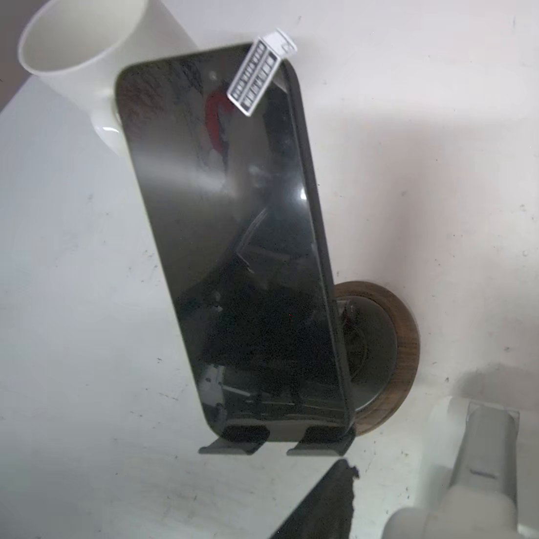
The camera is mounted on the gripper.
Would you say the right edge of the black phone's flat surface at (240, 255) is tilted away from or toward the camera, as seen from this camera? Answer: Toward
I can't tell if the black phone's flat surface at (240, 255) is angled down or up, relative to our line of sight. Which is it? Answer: Down
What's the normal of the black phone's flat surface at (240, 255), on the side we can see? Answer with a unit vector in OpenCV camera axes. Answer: x=-0.61, y=0.20, z=-0.77
